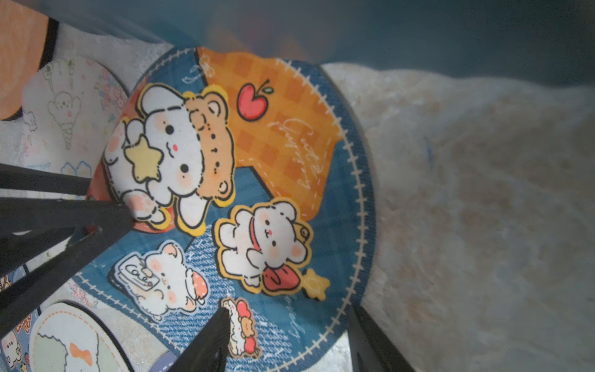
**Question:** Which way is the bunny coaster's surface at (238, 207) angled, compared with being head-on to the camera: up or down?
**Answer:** Down.

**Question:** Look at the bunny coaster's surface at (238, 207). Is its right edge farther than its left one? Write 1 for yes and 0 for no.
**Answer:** 0

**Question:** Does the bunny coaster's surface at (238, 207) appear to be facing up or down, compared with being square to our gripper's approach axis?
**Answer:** Up.

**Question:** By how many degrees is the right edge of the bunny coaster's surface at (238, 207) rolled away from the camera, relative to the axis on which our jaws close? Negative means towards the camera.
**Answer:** -19

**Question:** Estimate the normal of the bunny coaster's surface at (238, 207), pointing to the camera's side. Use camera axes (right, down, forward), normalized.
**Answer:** (-0.29, 0.08, -0.95)

